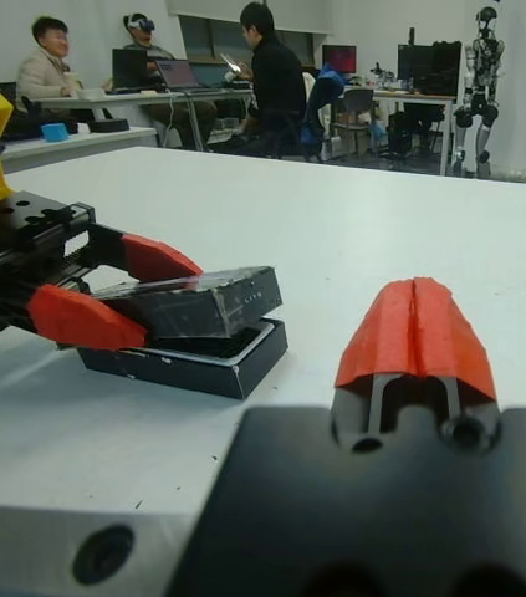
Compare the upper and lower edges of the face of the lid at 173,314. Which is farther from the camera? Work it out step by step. Normal (right, down, forward): [-0.47, 0.41, -0.78]
Result: the lower edge
